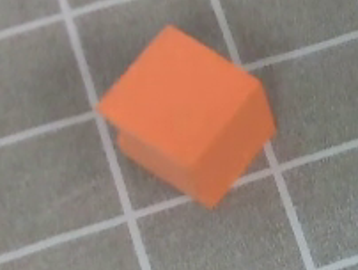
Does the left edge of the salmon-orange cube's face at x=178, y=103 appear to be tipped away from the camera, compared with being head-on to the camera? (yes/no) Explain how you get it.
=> Normal (right, down, forward): (-0.24, -0.44, -0.87)
Result: yes
